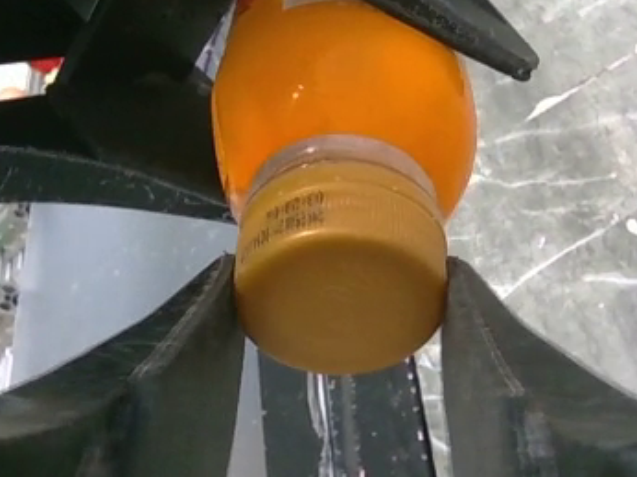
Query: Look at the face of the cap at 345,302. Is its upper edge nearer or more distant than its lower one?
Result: nearer
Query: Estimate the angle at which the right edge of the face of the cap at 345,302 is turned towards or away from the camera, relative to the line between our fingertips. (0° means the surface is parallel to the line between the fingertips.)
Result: away from the camera by 3°
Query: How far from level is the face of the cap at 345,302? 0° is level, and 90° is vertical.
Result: 70°
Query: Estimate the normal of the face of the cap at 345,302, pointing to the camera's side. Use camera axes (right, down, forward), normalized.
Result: (-0.01, 0.60, -0.80)
